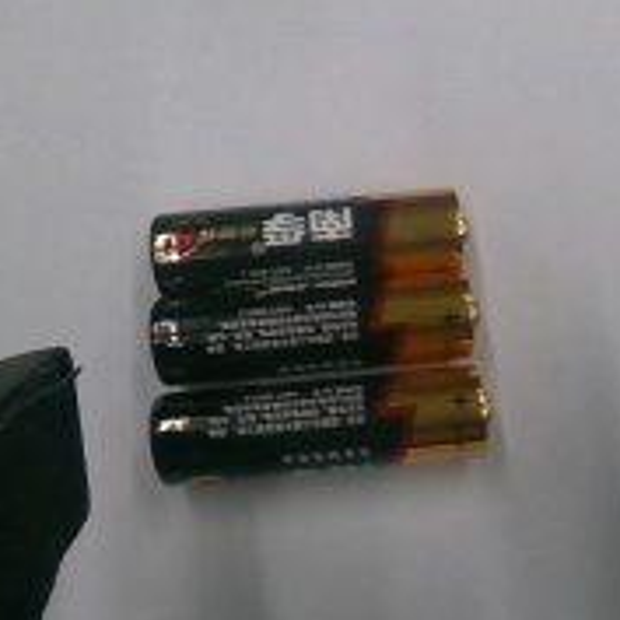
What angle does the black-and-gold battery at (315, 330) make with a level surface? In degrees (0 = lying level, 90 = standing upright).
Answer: 2°.
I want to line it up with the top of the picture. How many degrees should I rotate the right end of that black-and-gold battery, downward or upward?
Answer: Turn it 4° down.
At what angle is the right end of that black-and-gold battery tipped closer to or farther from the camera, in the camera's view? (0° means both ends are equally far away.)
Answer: 3° closer.
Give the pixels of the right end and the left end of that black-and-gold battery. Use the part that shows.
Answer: (475, 320) and (151, 341)
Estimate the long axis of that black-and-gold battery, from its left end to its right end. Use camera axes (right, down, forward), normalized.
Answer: x=1.00, y=-0.07, z=-0.05
